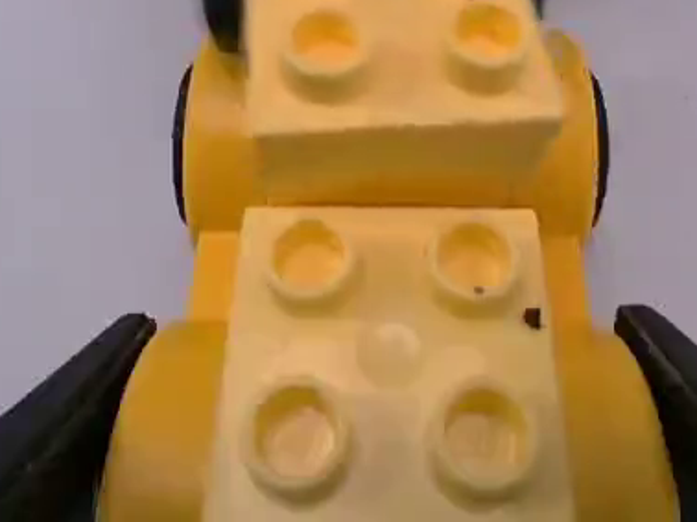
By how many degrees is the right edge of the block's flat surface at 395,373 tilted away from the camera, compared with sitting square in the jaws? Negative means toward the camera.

2

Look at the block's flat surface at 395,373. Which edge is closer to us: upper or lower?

lower

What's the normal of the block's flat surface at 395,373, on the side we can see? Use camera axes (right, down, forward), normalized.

(-0.02, -0.41, -0.91)

